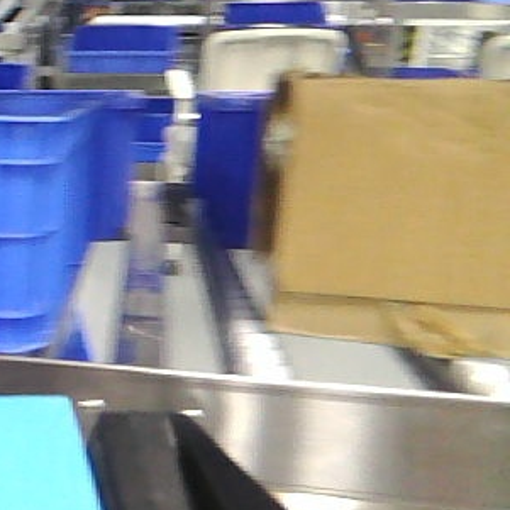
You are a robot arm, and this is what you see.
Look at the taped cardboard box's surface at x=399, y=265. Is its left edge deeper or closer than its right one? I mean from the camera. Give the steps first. Normal (right, down, forward): (0.09, -0.32, -0.95)
Result: closer
